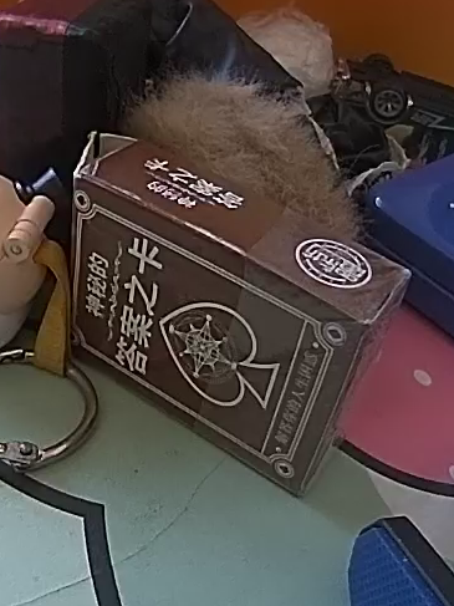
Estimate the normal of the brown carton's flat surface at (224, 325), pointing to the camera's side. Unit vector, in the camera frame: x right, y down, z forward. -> (-0.48, 0.44, -0.76)
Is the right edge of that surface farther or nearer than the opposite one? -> nearer
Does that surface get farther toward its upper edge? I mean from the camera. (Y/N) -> N
